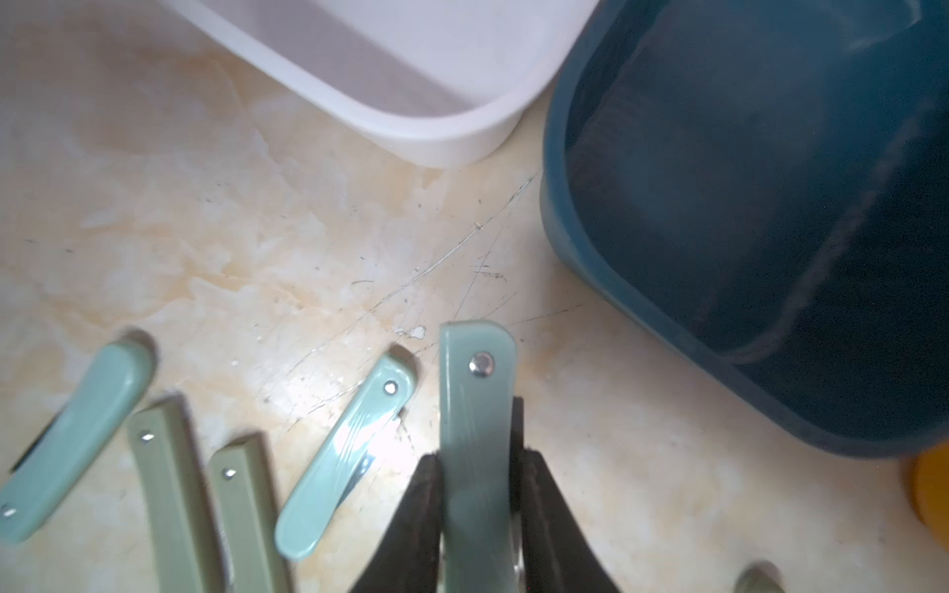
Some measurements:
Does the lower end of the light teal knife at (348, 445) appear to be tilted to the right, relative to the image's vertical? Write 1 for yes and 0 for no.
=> 0
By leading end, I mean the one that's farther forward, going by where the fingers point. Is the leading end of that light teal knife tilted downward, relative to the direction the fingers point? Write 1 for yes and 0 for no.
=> 0
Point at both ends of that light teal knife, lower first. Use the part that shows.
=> (279, 553) and (401, 362)
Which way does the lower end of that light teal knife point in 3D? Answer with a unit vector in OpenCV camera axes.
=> [-0.57, 0.82, -0.01]
